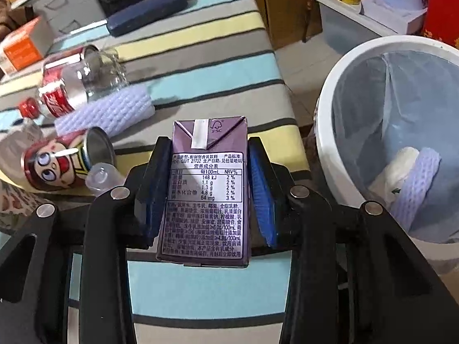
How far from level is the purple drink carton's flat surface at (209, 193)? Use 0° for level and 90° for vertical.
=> 10 degrees
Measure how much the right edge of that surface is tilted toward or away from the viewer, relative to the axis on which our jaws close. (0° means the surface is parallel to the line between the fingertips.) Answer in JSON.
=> {"direction": "toward", "degrees": 7}
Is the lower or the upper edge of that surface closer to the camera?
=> the lower edge
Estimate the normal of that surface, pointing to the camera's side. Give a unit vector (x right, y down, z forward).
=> (-0.04, -0.33, -0.94)
